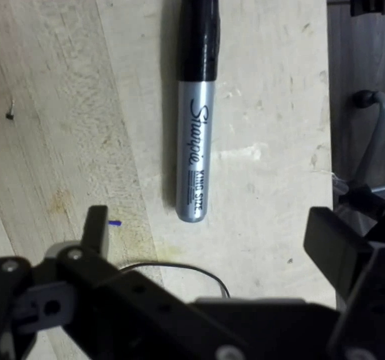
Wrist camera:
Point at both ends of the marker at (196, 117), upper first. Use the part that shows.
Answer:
(204, 0) and (189, 222)
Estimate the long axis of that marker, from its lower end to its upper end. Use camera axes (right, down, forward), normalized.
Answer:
[0.06, -0.94, -0.34]
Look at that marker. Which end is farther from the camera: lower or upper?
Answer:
the lower end
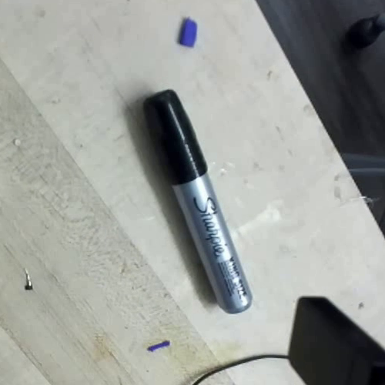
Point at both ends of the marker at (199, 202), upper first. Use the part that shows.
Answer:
(161, 92) and (237, 313)
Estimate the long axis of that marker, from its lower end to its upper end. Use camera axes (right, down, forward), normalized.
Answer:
[-0.31, -0.90, -0.30]
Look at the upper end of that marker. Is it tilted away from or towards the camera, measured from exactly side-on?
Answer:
towards the camera
